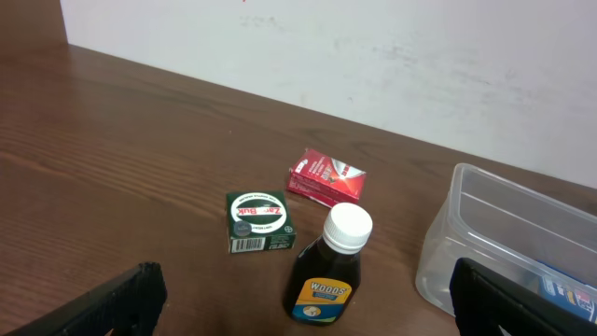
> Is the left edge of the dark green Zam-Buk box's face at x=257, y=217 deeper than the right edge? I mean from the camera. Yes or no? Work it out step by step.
Normal (right, down, forward): x=0.21, y=-0.75, z=-0.63
Result: No
